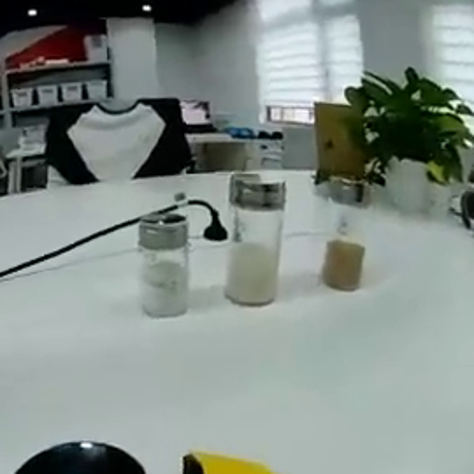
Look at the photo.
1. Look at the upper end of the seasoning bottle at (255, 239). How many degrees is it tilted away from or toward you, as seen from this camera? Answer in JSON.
{"direction": "toward", "degrees": 19}
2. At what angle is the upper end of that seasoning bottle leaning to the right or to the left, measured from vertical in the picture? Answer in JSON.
{"direction": "right", "degrees": 4}
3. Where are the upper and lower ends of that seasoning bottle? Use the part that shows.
(257, 174) and (249, 304)
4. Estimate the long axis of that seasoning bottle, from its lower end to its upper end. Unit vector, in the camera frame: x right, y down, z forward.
x=0.06, y=-0.95, z=-0.32
